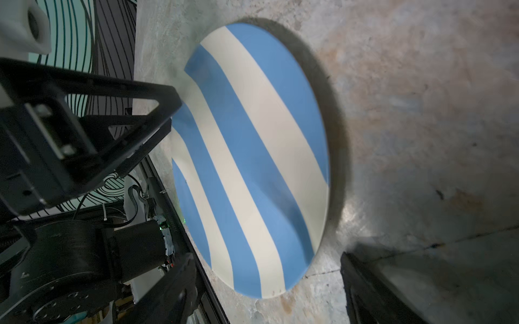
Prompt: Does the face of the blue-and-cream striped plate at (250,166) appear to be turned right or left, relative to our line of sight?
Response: Left

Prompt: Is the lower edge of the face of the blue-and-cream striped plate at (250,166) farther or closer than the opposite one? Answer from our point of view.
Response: Farther

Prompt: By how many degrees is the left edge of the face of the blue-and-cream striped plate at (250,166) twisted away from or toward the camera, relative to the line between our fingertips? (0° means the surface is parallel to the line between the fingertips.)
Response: 42° away from the camera

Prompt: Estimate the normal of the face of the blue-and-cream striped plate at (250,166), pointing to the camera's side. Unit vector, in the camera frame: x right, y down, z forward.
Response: x=-0.69, y=0.11, z=-0.71

